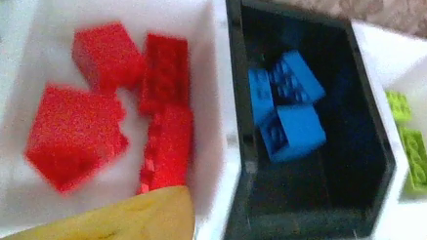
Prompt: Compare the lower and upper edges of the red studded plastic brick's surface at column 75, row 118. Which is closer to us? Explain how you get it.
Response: Normal (right, down, forward): [0.36, -0.28, -0.89]
Result: Lower.

